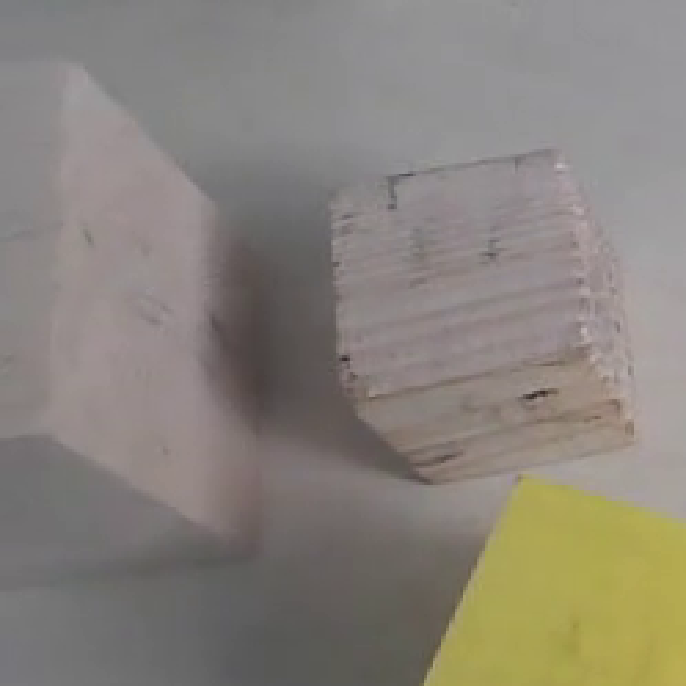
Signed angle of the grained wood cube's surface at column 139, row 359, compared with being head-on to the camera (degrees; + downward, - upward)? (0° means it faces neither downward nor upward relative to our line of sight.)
8
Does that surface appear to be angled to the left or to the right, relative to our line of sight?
right
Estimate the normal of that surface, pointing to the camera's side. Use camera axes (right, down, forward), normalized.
(0.89, 0.07, -0.44)
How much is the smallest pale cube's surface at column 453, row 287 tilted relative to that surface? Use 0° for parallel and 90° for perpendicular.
90°
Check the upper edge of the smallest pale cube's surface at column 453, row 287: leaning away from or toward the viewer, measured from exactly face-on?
away
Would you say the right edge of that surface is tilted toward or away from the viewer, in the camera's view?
toward
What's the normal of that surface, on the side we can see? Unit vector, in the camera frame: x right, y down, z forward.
(-0.37, -0.42, -0.83)
